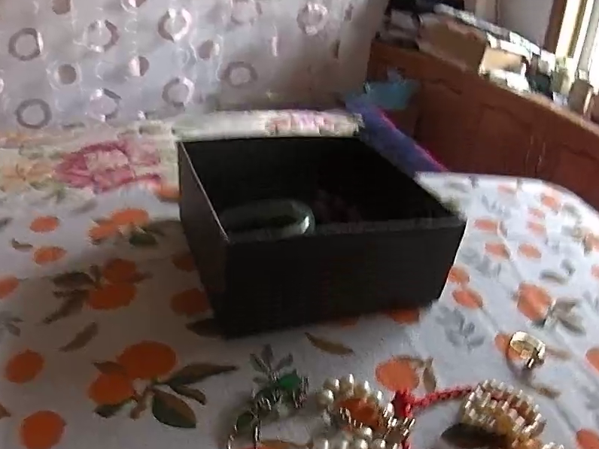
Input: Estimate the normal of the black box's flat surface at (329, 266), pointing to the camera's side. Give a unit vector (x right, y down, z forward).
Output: [0.35, 0.51, -0.78]
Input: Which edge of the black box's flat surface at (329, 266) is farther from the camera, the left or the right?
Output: The right edge
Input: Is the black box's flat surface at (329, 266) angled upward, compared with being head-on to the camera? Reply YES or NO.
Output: NO
